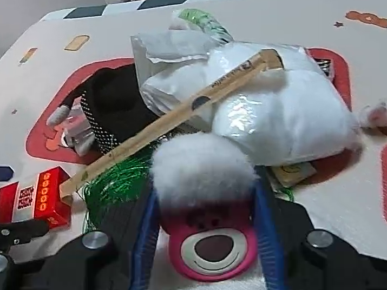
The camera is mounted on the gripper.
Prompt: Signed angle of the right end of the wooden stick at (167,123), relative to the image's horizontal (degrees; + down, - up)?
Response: -33

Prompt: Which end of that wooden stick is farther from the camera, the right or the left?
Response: Left

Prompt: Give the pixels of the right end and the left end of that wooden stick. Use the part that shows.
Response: (276,52) and (58,193)

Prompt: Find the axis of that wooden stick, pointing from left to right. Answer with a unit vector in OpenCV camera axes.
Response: (0.81, -0.49, -0.33)

